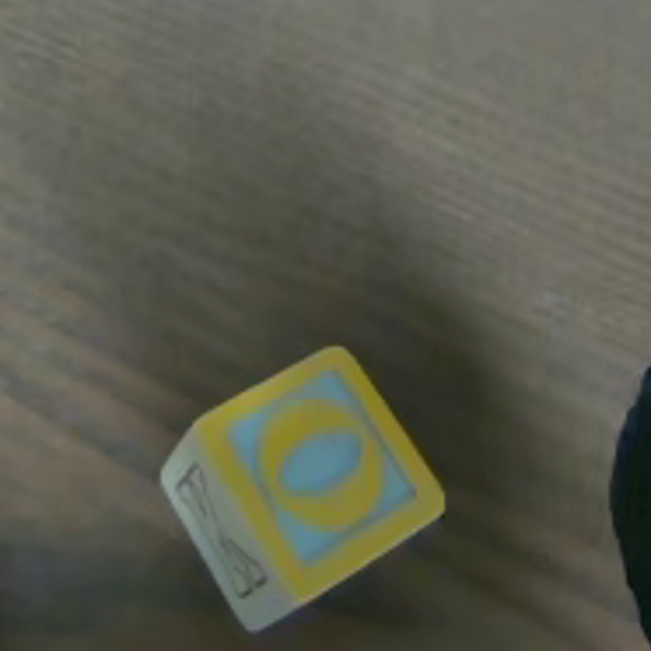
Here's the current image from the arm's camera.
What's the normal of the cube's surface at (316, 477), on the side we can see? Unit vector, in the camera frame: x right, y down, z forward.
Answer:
[0.29, -0.31, -0.90]
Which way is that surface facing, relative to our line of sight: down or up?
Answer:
up
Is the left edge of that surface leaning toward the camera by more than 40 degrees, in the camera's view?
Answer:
nope
